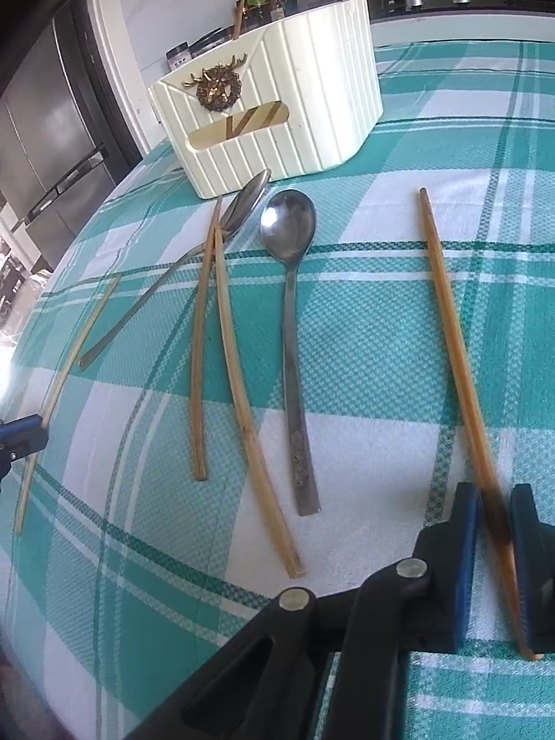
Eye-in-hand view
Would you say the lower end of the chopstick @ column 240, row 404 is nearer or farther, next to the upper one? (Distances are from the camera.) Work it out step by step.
Ends: lower column 298, row 577; upper column 219, row 223
Axis, upper to lower (right, down, forward): x=0.23, y=0.75, z=-0.62
Result: nearer
